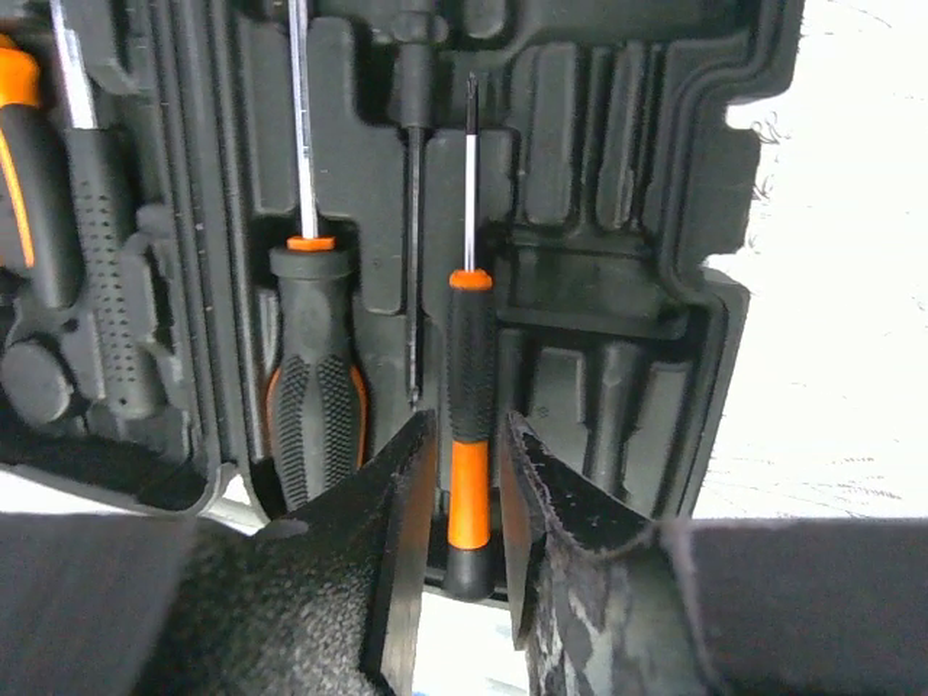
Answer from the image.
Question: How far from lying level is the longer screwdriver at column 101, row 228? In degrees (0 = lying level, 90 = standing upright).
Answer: 0°

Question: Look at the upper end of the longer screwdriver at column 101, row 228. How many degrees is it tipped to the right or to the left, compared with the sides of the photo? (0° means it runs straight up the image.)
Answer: 9° left

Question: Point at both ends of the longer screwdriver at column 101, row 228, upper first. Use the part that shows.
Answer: column 66, row 1 and column 130, row 420

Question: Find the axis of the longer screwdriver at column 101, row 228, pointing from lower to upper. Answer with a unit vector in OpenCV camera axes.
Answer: x=0.04, y=-0.95, z=-0.30

